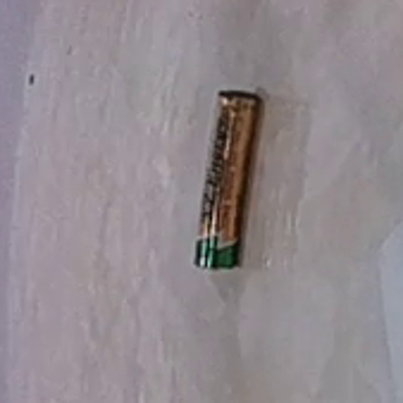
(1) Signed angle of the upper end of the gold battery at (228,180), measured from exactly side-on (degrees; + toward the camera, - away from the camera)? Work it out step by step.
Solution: Ends: upper (243,92); lower (216,269)
Axis, lower to upper (right, down, forward): [0.12, -0.99, -0.06]
Result: 2
